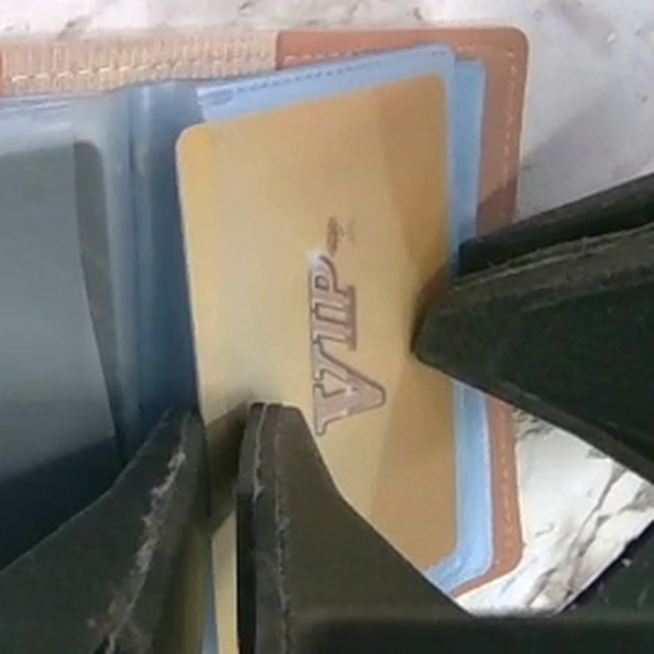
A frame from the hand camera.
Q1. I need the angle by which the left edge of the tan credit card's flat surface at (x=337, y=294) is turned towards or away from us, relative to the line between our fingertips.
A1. towards by 41 degrees

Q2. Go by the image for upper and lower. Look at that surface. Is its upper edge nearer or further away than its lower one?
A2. nearer

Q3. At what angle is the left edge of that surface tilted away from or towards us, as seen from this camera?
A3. towards by 45 degrees

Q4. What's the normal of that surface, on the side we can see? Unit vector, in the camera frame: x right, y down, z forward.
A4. (0.70, 0.18, -0.70)

